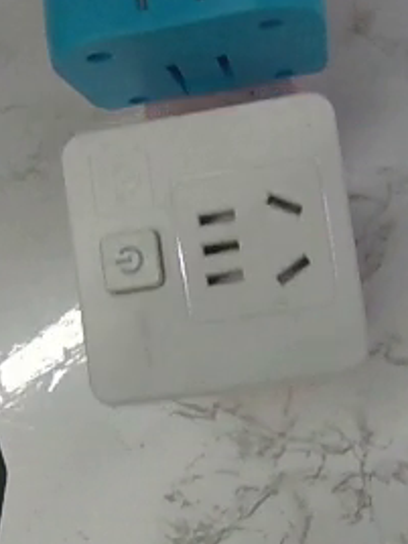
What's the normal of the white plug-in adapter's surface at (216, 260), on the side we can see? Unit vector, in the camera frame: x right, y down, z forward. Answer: [-0.15, -0.15, -0.98]
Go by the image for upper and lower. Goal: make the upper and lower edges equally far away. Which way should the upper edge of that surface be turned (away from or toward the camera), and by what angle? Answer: Turn it 9 degrees toward the camera.
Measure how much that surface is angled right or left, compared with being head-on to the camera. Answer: 8 degrees left.
